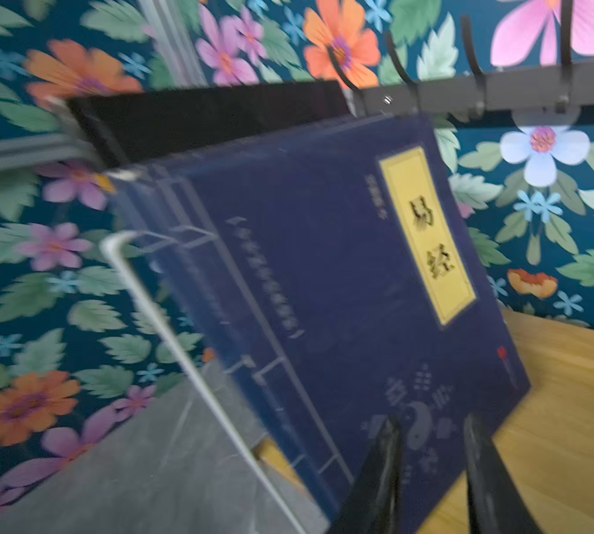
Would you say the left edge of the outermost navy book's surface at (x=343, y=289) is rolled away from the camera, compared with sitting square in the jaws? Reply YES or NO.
NO

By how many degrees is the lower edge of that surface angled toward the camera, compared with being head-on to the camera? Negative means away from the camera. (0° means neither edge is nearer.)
-7

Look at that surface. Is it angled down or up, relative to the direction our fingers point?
Up

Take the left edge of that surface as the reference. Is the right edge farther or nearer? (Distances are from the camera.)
Farther

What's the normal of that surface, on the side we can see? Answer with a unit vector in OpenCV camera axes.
[0.26, 0.05, -0.96]

